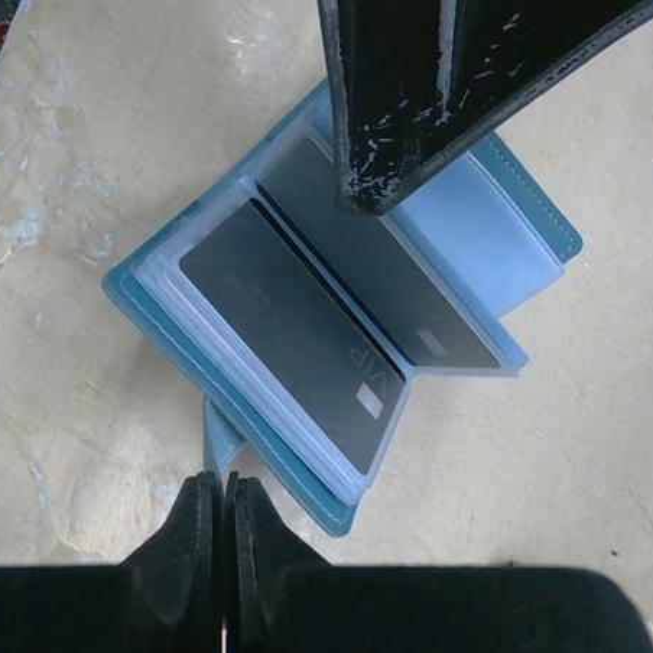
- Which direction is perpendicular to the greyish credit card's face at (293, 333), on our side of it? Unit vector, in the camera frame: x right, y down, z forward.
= (0.64, -0.34, -0.69)
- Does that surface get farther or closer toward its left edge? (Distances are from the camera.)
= closer
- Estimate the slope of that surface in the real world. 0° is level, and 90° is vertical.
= 28°
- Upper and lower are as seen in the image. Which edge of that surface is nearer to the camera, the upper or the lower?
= the lower edge
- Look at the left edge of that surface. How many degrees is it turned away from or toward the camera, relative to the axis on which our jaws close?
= 31° toward the camera
